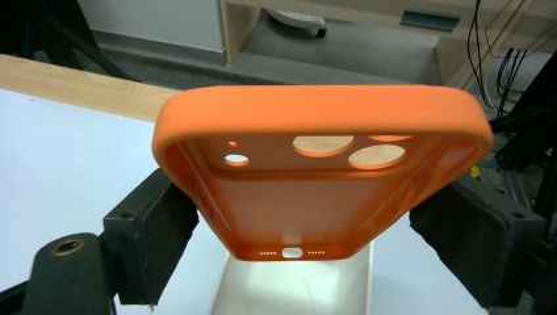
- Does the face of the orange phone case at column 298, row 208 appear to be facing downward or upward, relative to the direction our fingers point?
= Down.
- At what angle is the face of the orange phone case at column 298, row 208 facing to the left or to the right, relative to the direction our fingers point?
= 1 deg right.
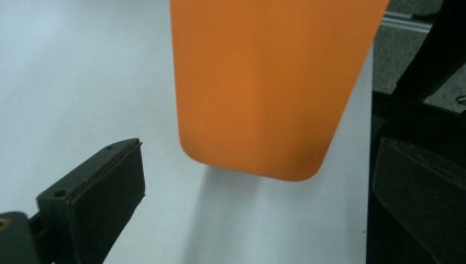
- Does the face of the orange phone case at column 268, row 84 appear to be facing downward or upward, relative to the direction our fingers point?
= Down.
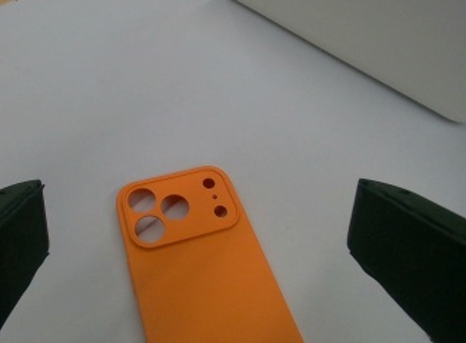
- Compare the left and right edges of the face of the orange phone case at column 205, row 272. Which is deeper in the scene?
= Right.
